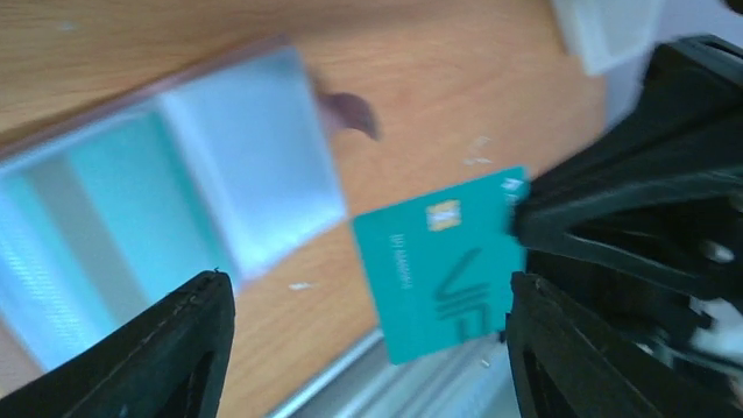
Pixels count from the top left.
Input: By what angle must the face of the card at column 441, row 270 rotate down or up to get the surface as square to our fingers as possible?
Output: turn it 5° up
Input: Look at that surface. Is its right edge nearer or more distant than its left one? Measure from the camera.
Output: more distant
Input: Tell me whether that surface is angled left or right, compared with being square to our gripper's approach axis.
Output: right
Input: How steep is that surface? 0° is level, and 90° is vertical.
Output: 41°
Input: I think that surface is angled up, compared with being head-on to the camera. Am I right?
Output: no
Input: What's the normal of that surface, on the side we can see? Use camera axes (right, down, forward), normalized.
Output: (0.22, 0.63, -0.74)
